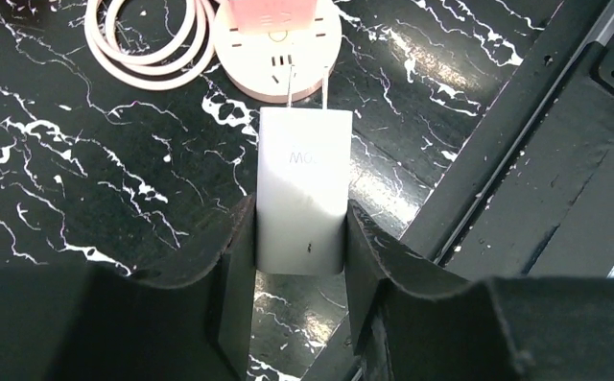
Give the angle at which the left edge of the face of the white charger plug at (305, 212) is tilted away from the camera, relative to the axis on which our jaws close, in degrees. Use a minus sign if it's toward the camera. -1
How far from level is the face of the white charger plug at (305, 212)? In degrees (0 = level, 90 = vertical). 11 degrees
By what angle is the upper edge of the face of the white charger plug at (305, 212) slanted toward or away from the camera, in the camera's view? Toward the camera by 16 degrees
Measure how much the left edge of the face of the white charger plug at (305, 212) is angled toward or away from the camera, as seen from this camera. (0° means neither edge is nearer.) Toward the camera by 1 degree
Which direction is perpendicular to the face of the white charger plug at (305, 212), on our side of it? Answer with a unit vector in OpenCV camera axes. (0.01, 0.21, -0.98)
